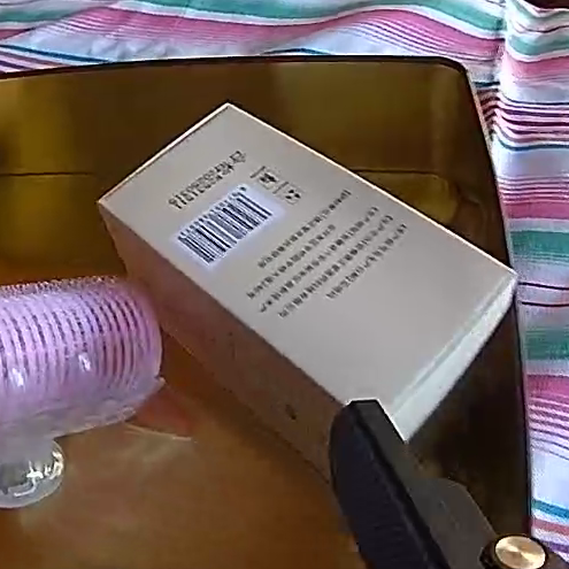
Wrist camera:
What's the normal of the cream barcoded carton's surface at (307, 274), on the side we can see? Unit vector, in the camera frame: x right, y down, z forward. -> [-0.09, -0.58, -0.81]
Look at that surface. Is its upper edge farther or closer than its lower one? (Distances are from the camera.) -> Farther
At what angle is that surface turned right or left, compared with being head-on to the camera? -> 5° left
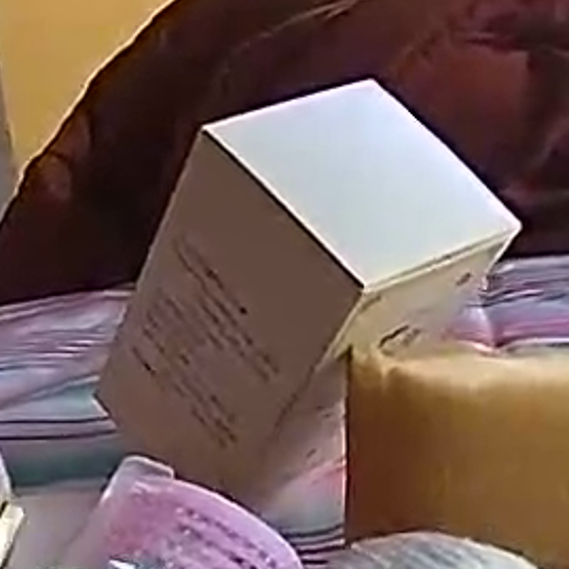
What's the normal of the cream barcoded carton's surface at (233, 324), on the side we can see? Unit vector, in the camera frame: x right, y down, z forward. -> [-0.70, 0.28, -0.65]
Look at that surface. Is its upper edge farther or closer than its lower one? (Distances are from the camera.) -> Closer
